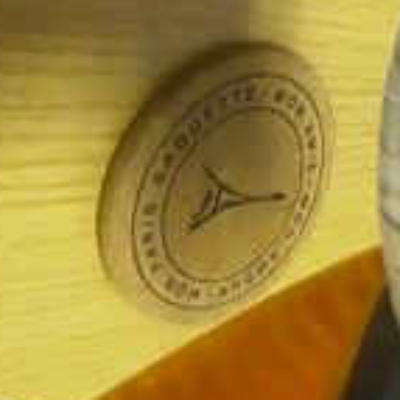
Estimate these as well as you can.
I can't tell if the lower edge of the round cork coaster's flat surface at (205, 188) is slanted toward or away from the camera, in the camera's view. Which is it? away
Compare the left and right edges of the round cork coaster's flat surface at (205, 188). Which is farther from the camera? right
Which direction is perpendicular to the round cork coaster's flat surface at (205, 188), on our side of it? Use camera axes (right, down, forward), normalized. [0.73, 0.36, -0.58]
